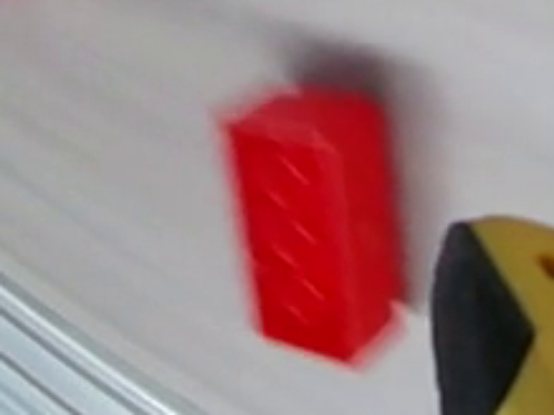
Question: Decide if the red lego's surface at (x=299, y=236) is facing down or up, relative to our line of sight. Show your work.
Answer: Normal (right, down, forward): x=-0.57, y=0.46, z=-0.68
Result: Down

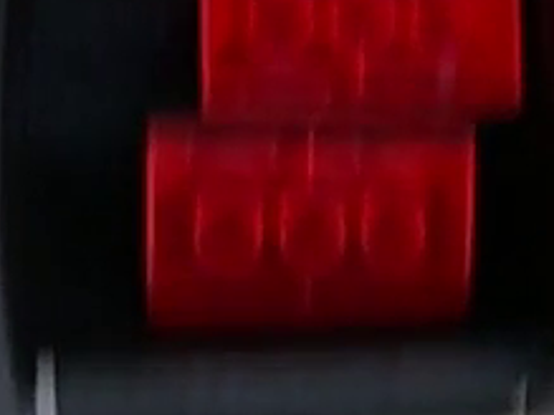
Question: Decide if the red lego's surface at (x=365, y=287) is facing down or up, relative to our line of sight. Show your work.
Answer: Normal (right, down, forward): x=0.20, y=0.14, z=-0.97
Result: Down

